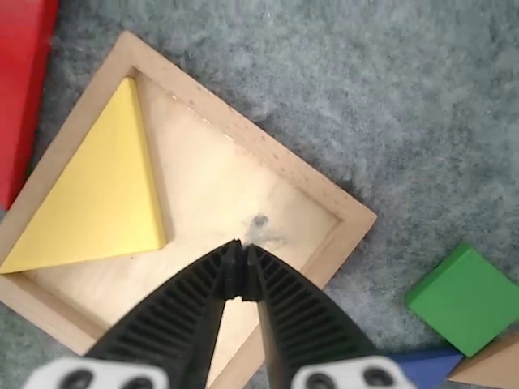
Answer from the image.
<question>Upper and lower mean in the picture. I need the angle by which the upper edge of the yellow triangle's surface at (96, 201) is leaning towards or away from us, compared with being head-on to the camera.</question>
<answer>towards by 8 degrees</answer>
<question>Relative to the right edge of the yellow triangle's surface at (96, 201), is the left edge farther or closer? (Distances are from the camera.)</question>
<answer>farther</answer>
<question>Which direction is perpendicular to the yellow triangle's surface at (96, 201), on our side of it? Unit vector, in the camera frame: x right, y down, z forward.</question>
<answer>[-0.07, 0.10, -0.99]</answer>
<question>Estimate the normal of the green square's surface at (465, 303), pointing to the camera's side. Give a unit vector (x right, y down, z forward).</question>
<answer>[-0.10, 0.14, -0.98]</answer>
